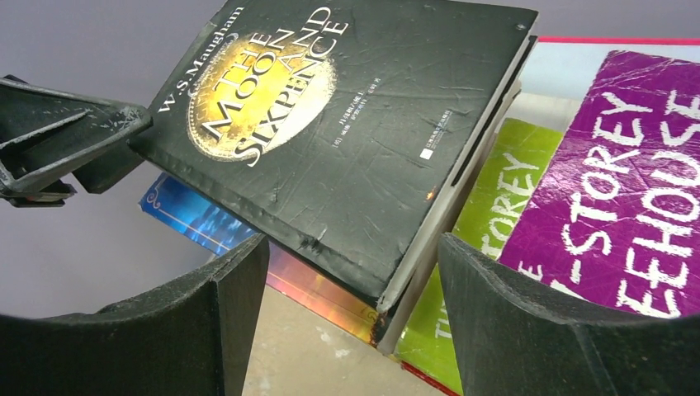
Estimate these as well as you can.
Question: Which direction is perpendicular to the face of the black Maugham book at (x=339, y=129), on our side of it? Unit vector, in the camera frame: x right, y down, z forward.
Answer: [-0.38, -0.38, -0.84]

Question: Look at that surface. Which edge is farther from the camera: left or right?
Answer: left

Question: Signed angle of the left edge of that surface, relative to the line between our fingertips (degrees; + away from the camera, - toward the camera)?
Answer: 21

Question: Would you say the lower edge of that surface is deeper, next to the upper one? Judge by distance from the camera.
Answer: no

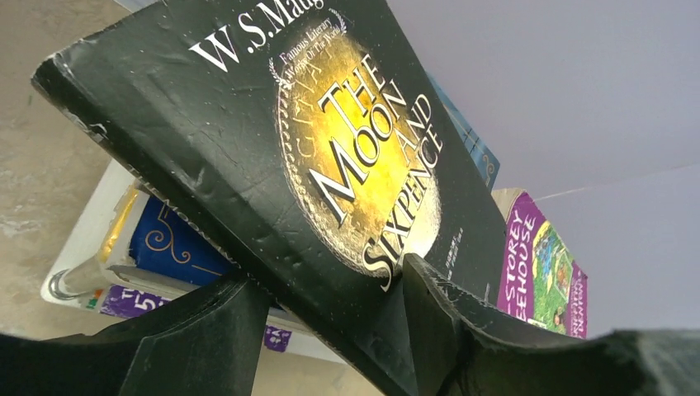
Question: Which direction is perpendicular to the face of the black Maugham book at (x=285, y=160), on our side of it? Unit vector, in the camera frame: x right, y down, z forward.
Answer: [0.72, -0.19, -0.67]

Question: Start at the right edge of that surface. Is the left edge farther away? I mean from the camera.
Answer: no

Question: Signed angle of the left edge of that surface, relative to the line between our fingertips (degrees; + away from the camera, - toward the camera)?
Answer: -46

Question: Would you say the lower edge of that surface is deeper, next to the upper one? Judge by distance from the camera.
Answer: no

